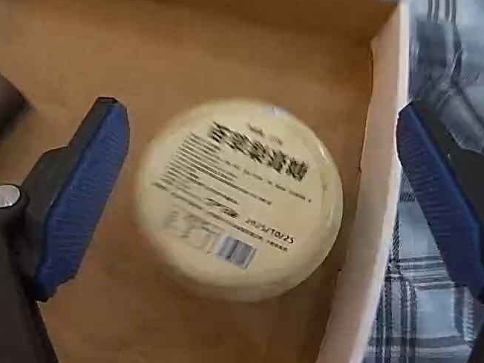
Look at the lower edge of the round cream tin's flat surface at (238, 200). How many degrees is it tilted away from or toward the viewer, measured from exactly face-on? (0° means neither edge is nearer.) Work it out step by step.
Normal (right, down, forward): [0.04, -0.22, -0.97]
Result: toward by 10 degrees
